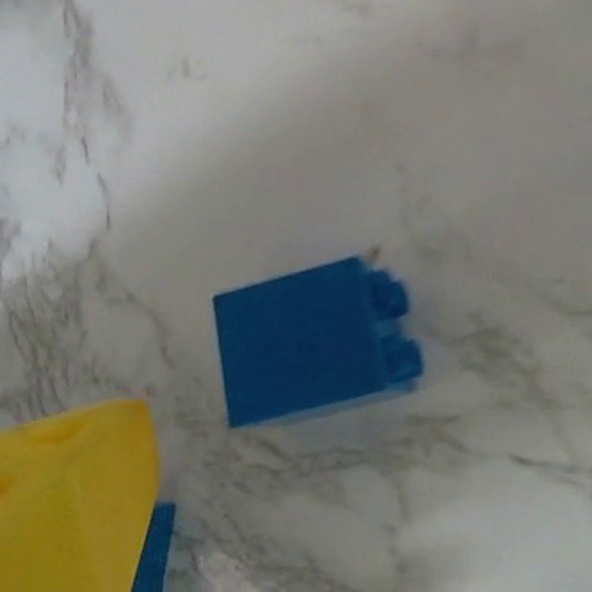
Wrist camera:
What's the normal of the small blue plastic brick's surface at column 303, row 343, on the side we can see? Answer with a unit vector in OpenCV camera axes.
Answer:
(-0.34, -0.17, -0.92)
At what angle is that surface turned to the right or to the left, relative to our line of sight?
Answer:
to the left by 19°
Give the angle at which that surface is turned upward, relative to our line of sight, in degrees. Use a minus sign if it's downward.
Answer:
6
